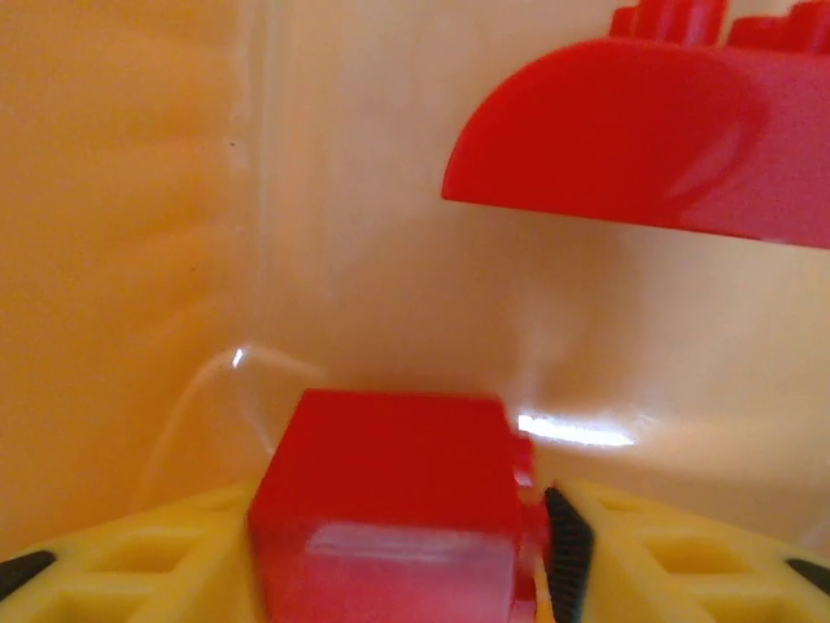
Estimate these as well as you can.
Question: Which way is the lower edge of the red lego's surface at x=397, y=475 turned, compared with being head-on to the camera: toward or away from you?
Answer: toward me

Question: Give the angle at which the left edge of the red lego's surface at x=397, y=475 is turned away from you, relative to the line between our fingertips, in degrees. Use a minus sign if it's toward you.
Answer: -3

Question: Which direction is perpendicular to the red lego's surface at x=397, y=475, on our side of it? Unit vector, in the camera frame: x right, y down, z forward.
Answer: (0.03, -0.87, -0.48)

